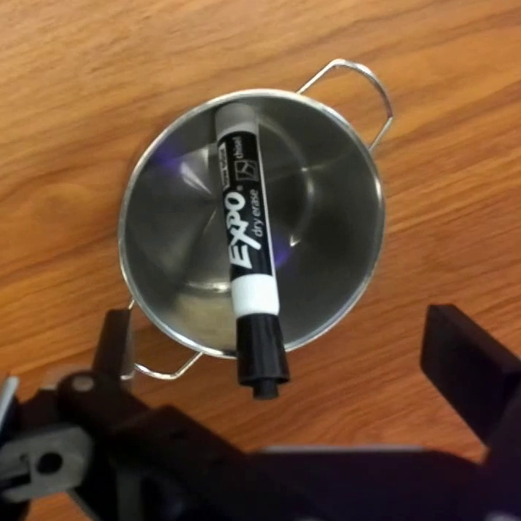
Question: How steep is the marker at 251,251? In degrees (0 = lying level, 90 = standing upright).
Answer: 38 degrees

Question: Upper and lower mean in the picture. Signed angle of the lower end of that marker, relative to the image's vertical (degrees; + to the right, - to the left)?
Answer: 6

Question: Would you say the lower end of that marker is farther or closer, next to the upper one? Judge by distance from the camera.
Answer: closer

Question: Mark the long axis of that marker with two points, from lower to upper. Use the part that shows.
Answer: 266,399 and 236,102

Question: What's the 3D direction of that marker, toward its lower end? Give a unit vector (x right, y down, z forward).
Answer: x=0.10, y=0.92, z=-0.38

